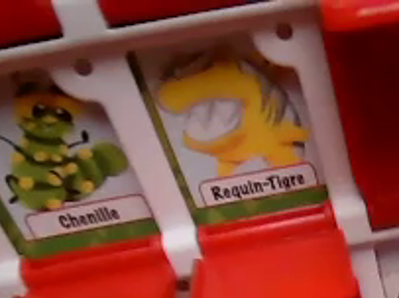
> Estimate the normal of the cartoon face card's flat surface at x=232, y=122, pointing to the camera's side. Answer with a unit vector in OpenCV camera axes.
x=-0.05, y=0.36, z=-0.93
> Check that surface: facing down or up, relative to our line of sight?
down
